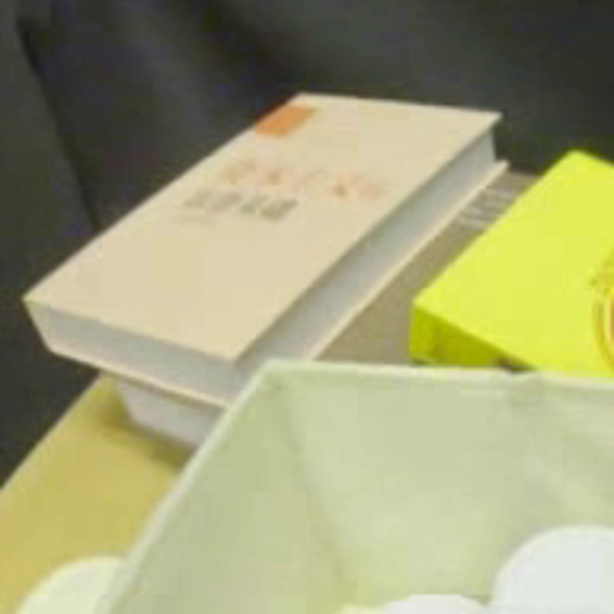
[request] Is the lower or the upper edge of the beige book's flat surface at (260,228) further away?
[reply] the upper edge
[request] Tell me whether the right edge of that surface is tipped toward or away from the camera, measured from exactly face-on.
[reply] toward
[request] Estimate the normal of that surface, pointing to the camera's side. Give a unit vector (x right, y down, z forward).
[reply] [-0.20, -0.79, -0.58]
